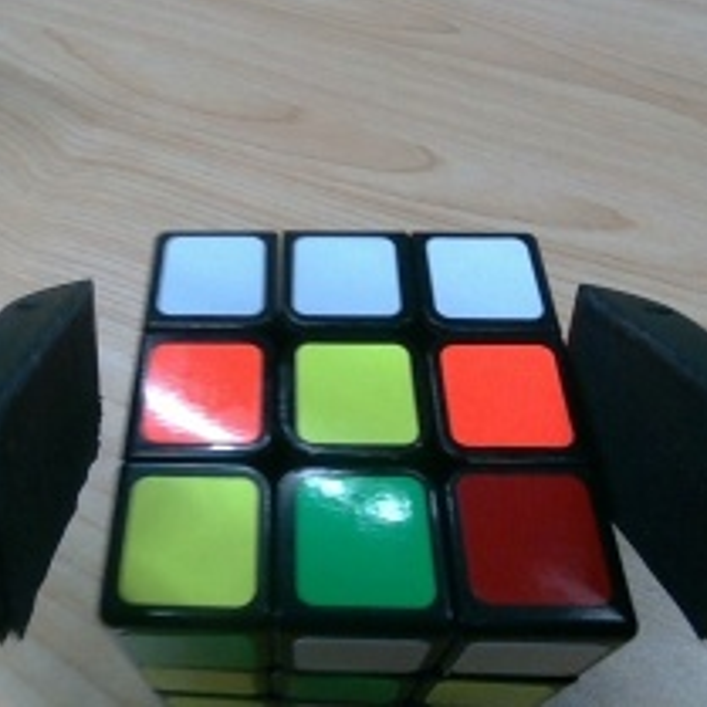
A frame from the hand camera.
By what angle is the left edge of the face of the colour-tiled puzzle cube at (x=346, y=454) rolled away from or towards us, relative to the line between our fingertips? 4° away
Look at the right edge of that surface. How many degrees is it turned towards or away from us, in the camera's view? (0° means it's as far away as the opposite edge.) 3° away
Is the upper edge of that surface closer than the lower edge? no
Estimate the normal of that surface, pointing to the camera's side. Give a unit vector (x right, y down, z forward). [0.06, -0.47, -0.88]
